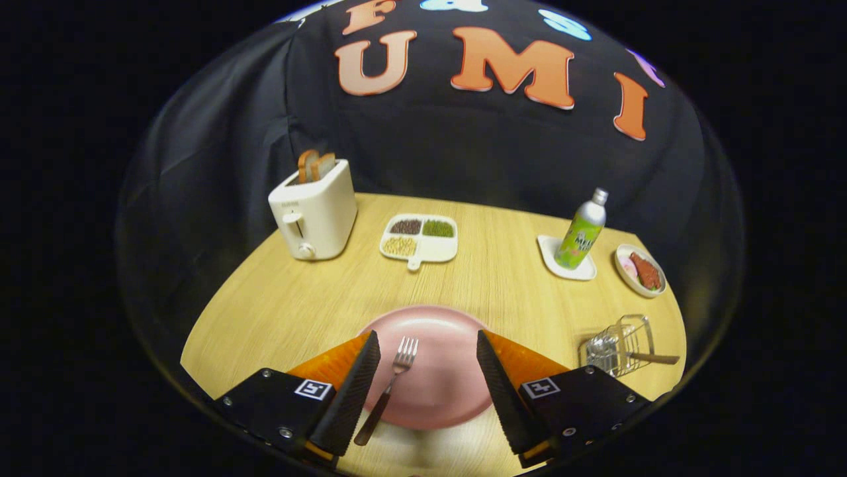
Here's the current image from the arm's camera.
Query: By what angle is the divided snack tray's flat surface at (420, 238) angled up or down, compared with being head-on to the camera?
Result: 52 degrees up
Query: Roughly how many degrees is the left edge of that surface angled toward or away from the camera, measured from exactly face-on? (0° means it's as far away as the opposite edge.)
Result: 1 degree away from the camera
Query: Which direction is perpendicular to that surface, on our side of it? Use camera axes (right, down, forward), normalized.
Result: x=0.00, y=-0.79, z=-0.62
